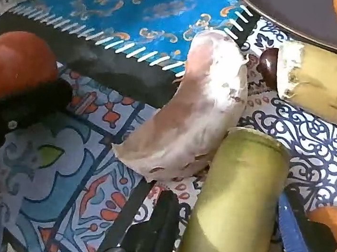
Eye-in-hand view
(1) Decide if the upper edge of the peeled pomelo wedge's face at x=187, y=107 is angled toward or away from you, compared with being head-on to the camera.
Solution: away
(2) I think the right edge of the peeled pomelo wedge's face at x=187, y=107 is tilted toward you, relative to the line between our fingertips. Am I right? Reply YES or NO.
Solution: YES
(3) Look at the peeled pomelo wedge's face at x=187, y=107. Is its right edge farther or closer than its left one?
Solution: closer
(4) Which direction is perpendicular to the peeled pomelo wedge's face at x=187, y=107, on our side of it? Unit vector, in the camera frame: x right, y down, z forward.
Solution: (-0.38, -0.53, -0.76)
